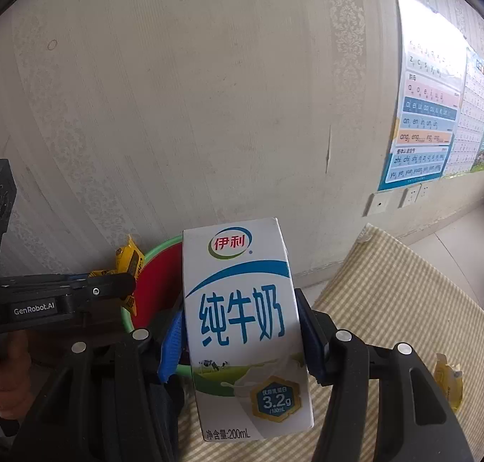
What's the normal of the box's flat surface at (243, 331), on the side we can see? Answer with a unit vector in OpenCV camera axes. [-0.07, -0.44, -0.89]
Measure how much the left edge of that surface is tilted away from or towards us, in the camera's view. 3° away from us
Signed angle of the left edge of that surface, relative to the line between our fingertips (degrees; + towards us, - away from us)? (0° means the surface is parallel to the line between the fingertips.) -4
